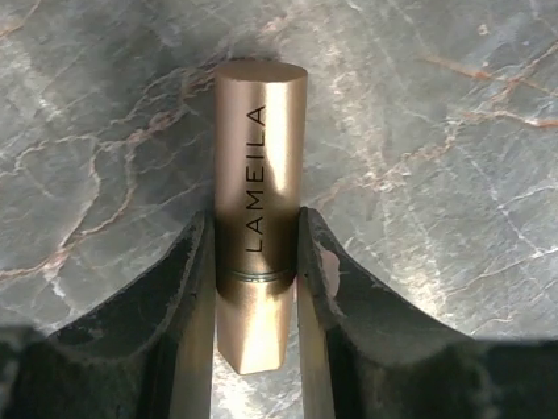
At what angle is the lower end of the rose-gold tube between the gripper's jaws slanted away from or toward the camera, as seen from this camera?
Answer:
27 deg away from the camera
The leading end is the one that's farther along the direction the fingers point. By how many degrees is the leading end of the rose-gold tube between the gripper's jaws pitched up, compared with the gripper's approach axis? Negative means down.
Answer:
59
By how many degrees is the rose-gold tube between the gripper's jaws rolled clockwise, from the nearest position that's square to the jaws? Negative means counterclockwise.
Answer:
2
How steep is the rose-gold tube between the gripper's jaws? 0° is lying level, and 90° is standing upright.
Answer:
1 deg
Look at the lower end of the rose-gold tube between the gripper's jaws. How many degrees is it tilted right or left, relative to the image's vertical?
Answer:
1 deg left
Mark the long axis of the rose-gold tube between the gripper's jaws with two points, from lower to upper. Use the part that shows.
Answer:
[253, 373] and [261, 61]
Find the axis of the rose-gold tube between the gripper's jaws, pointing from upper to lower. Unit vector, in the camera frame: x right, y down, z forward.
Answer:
[-0.04, 0.91, 0.42]
